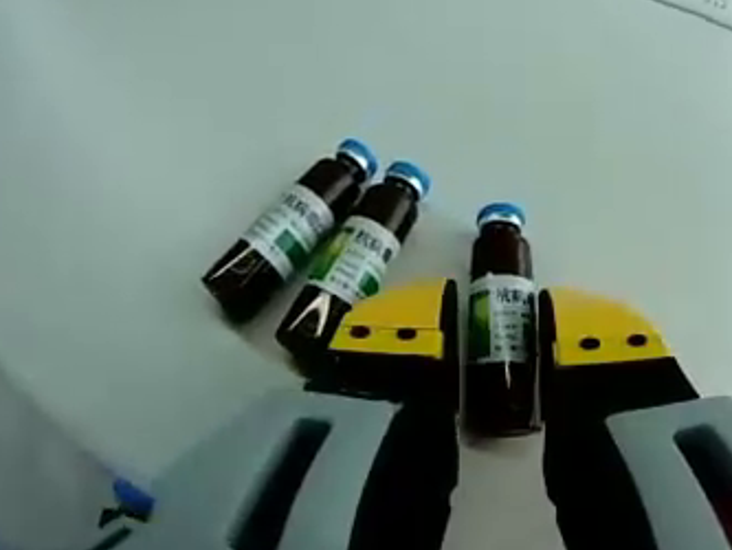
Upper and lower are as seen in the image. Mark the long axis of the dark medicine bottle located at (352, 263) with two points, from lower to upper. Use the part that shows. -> (287, 356) and (419, 168)
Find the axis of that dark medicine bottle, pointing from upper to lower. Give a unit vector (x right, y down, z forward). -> (-0.53, 0.78, -0.33)
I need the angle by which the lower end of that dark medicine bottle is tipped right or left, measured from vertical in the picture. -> Left by 35 deg
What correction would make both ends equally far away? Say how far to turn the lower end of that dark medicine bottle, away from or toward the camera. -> Turn it away from the camera by 21 deg
